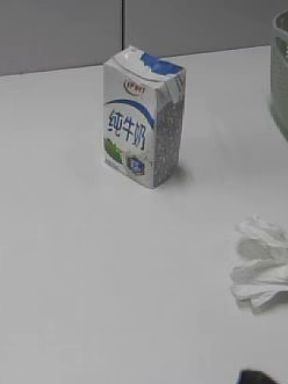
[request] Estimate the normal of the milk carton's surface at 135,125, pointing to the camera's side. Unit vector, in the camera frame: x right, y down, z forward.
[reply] [-0.68, 0.44, -0.58]
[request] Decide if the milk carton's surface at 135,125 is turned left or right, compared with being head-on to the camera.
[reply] Left.
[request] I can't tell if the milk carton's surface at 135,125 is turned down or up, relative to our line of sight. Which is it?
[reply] Down.
